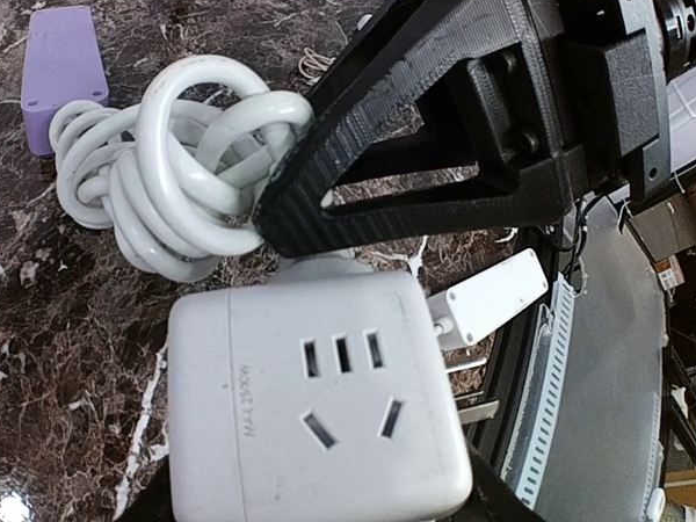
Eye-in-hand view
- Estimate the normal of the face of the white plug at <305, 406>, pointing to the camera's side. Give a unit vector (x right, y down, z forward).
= x=0.07, y=-0.54, z=-0.84
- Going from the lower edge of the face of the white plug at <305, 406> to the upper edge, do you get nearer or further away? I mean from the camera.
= further away
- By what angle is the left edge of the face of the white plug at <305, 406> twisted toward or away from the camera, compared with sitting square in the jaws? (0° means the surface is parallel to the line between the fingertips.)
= toward by 3°
